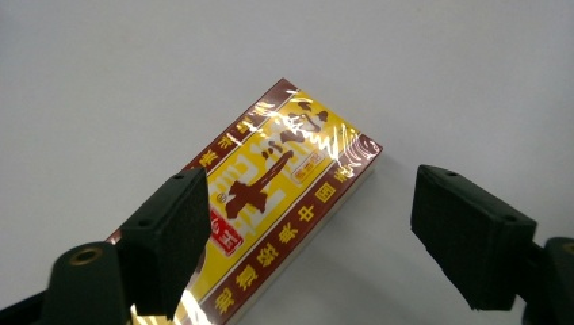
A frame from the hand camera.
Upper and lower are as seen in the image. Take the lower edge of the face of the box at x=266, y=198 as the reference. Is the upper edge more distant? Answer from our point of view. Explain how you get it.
Normal (right, down, forward): [-0.09, -0.36, -0.93]
Result: Yes
